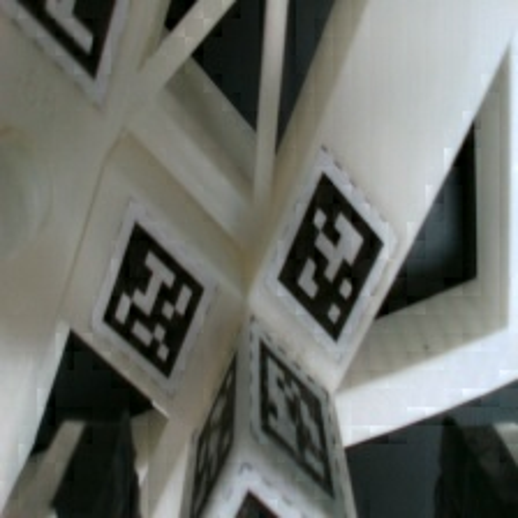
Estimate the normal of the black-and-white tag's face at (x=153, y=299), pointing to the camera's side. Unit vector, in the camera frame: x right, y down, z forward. (0.00, 0.40, -0.92)
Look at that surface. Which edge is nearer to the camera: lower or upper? the upper edge
